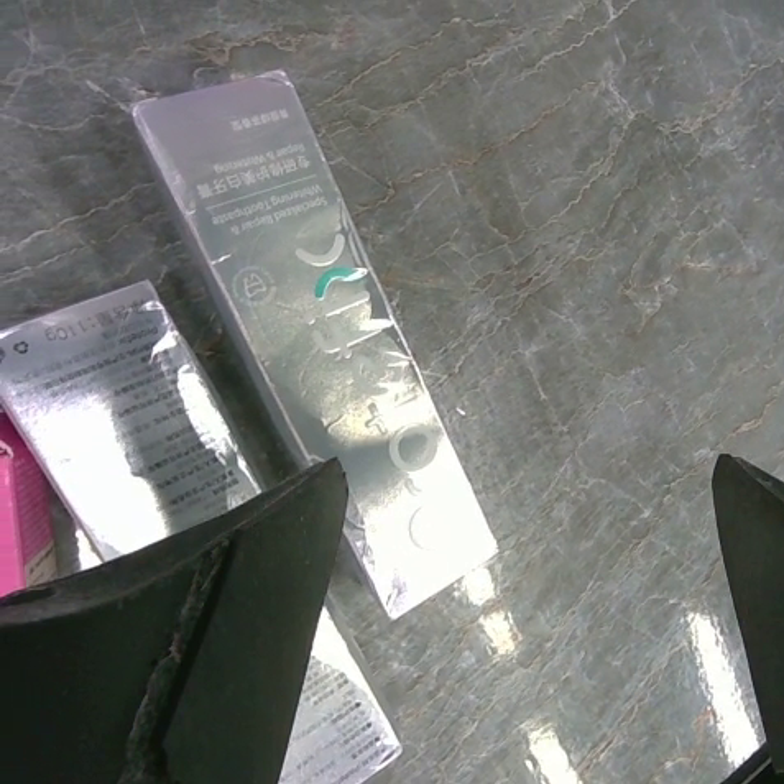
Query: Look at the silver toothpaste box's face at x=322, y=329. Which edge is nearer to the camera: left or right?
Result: Left.
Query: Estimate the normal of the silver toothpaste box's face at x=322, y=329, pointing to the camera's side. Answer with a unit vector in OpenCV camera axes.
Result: [0.24, 0.03, -0.97]
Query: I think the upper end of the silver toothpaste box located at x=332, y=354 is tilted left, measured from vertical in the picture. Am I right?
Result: Yes.
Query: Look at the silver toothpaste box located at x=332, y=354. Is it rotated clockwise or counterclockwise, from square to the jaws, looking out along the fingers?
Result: Counterclockwise.
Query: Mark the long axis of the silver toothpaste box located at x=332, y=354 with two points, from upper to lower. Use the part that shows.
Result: x=198, y=84 and x=450, y=587
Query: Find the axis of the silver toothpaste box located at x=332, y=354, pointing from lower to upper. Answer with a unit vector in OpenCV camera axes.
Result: [-0.43, -0.89, -0.13]
